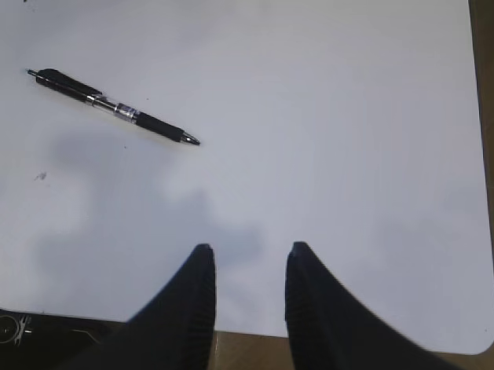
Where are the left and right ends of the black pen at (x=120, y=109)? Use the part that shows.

(x=27, y=68) and (x=199, y=145)

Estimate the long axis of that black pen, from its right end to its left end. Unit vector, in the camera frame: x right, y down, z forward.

(-0.91, -0.40, -0.06)

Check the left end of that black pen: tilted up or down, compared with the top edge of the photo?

Up.

